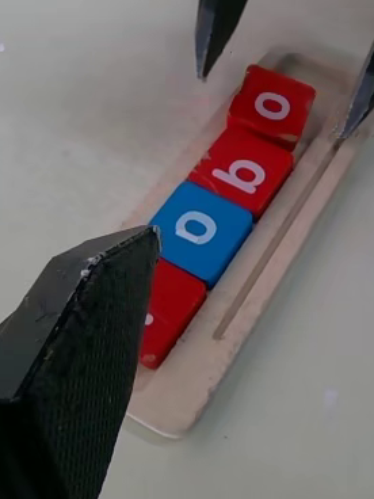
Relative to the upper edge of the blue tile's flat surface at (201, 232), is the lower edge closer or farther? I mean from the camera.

closer

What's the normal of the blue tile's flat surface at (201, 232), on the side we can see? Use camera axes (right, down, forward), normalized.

x=-0.06, y=-0.44, z=-0.90

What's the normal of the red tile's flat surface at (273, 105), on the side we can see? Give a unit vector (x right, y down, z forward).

x=-0.09, y=-0.32, z=-0.94

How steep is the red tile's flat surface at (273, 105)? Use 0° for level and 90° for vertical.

9°

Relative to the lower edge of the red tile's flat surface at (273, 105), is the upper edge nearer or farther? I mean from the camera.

farther

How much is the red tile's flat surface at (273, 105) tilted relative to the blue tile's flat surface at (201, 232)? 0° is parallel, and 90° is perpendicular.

8°

